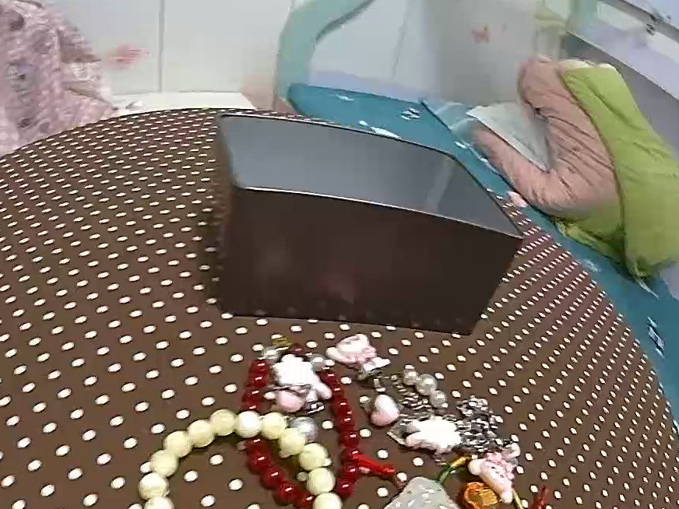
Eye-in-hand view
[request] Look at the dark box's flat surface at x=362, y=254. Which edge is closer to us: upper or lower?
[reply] upper
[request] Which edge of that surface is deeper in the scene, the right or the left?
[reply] right
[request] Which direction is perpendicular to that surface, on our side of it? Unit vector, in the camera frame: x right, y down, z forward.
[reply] (0.23, 0.59, -0.78)
